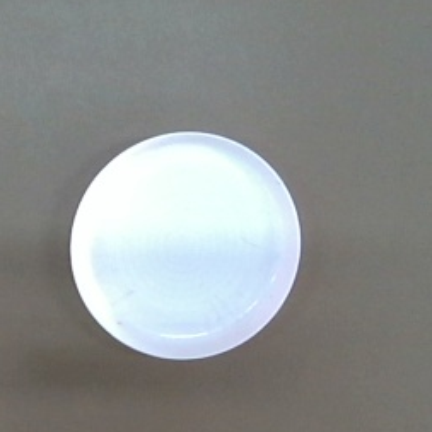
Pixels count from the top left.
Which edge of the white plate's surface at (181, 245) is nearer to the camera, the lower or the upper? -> upper
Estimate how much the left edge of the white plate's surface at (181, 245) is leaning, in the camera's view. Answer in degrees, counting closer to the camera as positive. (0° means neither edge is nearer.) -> 7
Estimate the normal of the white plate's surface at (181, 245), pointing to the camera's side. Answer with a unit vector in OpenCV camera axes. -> (0.16, 0.12, -0.98)
